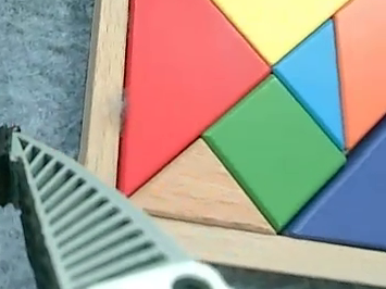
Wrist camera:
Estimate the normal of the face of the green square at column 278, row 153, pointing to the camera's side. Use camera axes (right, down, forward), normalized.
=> [0.46, -0.20, -0.87]
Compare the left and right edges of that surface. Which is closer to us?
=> left
